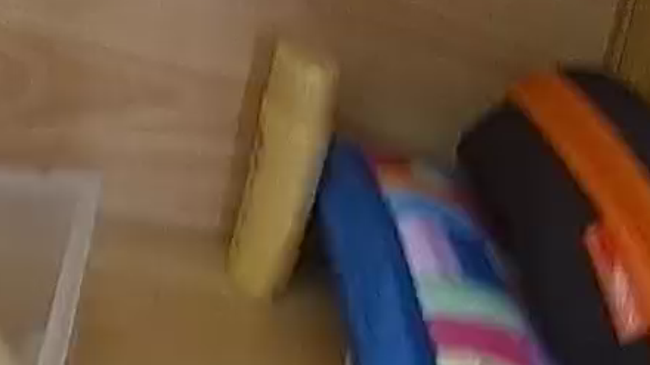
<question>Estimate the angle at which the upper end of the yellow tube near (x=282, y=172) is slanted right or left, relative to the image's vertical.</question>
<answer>Right by 12 degrees.</answer>
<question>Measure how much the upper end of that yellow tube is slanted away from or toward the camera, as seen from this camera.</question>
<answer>Toward by 23 degrees.</answer>
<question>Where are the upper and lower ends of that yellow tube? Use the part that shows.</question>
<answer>(x=306, y=47) and (x=252, y=297)</answer>
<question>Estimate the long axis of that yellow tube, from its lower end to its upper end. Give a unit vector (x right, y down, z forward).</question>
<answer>(0.25, -0.89, -0.39)</answer>
